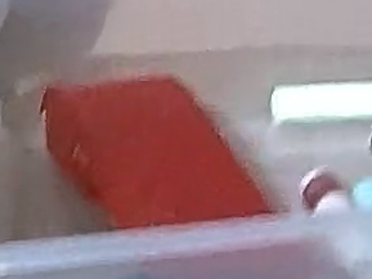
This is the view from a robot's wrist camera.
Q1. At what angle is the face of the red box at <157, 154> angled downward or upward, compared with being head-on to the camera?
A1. upward by 54 degrees

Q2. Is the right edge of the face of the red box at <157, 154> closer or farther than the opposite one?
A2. farther

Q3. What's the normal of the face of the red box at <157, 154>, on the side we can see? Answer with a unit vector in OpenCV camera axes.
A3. (0.16, -0.82, -0.56)

